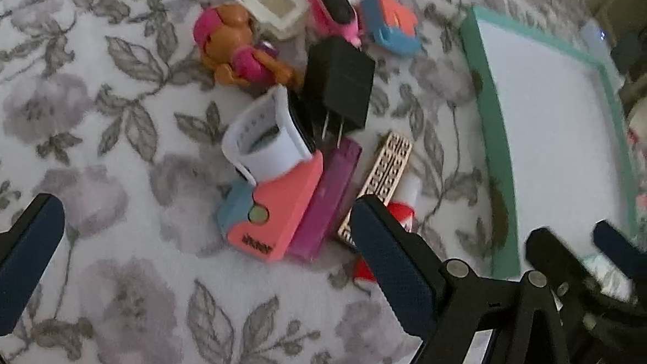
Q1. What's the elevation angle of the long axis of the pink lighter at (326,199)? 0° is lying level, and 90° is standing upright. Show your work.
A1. Ends: lower (299,259); upper (350,138)
Axis, upper to lower (right, down, forward): [-0.36, 0.88, -0.32]
Up: [0.28, -0.25, -0.92]
Result: 2°

